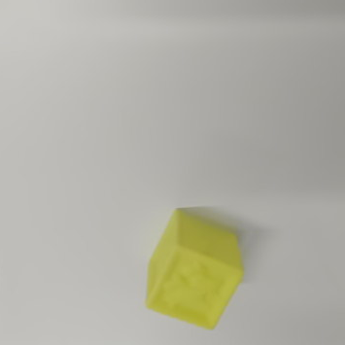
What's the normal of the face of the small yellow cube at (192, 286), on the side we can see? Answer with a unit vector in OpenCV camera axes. x=0.01, y=0.40, z=-0.92
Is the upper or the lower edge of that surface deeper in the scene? the lower edge
